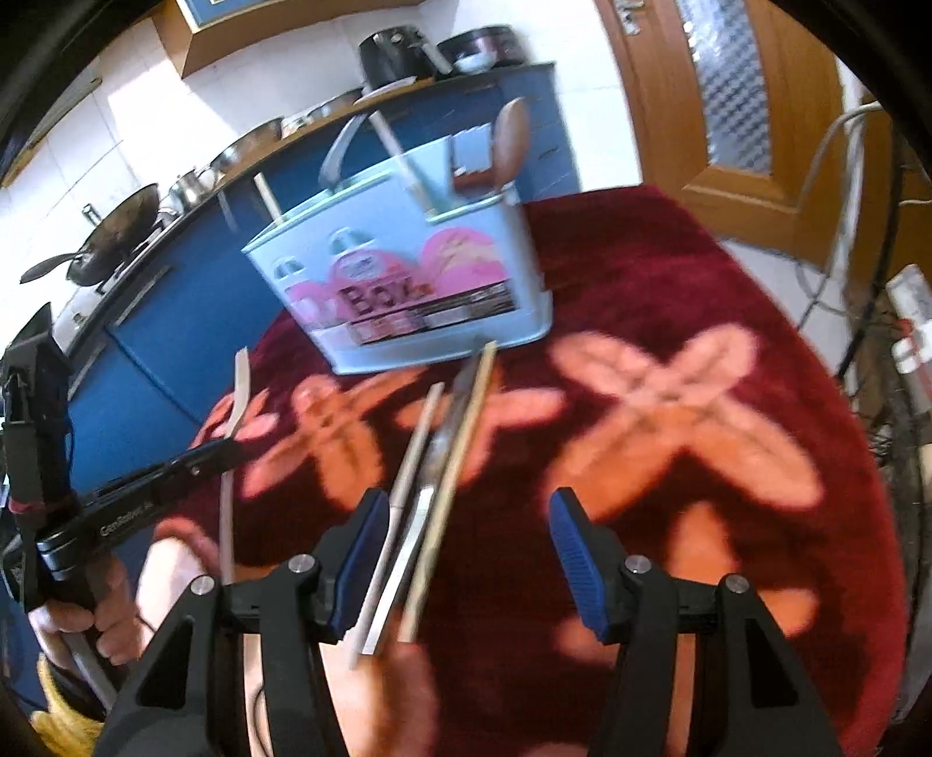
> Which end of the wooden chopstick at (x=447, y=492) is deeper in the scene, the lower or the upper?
the upper end
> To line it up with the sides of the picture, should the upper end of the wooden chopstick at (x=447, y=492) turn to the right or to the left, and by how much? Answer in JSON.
{"turn": "left", "degrees": 17}
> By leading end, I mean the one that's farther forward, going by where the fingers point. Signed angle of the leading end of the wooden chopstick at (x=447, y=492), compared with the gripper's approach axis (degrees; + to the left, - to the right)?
-17
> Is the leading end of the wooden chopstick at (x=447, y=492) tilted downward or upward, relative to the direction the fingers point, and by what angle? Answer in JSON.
{"direction": "up", "degrees": 37}
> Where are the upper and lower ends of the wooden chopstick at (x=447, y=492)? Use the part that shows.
(x=493, y=341) and (x=401, y=641)
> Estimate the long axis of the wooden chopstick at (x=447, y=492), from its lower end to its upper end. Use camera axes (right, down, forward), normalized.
[0.24, -0.72, 0.65]
